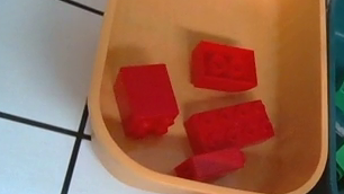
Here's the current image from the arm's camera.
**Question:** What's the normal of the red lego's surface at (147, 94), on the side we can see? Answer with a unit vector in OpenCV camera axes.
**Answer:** x=0.27, y=-0.38, z=-0.89

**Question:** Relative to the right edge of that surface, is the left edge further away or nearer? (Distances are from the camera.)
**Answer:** Nearer.

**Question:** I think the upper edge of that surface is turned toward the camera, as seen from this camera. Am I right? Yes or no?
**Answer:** No.

